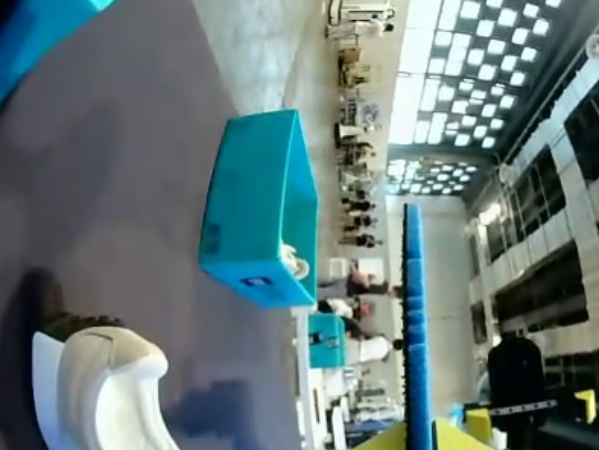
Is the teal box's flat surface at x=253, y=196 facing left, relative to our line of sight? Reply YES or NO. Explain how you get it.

Normal (right, down, forward): x=-0.21, y=-0.40, z=-0.89
Result: YES

